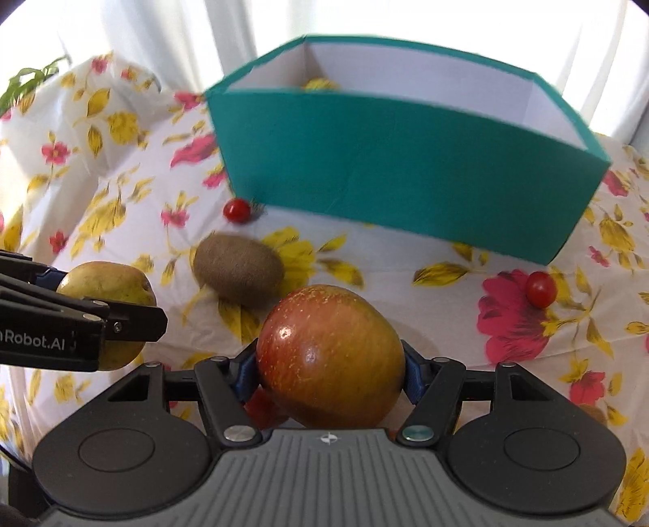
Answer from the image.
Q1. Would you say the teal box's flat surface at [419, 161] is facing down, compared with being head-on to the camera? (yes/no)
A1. yes

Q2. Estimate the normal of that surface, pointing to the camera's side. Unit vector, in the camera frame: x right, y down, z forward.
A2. (-0.29, 0.79, -0.54)

